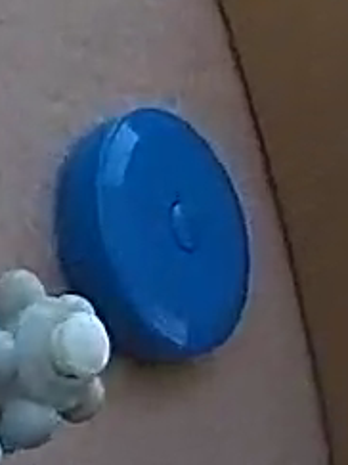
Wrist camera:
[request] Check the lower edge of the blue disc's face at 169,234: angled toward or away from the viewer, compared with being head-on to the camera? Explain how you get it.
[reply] Normal (right, down, forward): (0.76, -0.25, -0.59)
Result: toward
